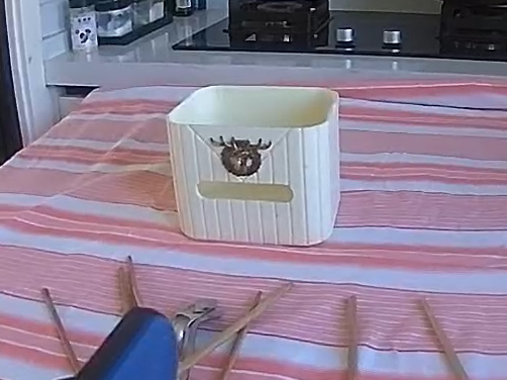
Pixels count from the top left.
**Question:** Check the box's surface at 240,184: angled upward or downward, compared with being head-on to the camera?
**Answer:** downward

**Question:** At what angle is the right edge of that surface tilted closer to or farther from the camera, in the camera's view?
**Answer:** closer to the camera by 17°

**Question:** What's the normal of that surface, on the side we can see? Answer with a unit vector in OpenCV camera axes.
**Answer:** (-0.25, 0.44, -0.86)

